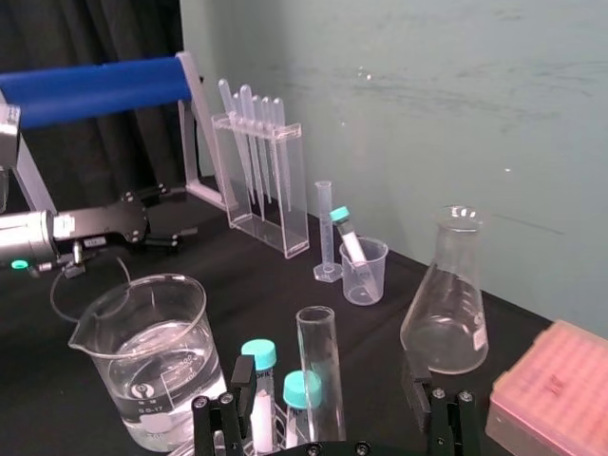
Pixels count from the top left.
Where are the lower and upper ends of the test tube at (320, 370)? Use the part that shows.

(329, 441) and (312, 306)

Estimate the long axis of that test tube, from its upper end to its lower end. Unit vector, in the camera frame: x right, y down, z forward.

x=0.12, y=0.93, z=0.34

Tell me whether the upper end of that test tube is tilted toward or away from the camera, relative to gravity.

away

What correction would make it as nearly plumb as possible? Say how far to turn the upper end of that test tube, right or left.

turn it right by 2°

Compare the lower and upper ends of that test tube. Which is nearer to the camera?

upper

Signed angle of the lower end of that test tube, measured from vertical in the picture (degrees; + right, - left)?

7

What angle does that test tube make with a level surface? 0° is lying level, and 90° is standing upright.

81°

